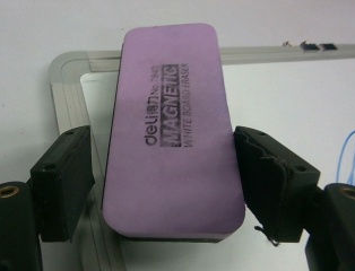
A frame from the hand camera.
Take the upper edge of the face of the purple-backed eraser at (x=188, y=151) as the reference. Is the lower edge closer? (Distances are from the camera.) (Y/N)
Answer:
Y
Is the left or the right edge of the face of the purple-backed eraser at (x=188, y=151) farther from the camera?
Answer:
the right edge
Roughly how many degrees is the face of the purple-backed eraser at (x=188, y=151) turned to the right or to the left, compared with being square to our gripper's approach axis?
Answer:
2° to the left
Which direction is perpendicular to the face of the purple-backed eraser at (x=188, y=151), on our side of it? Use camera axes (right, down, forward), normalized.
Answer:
[0.11, -0.45, -0.89]
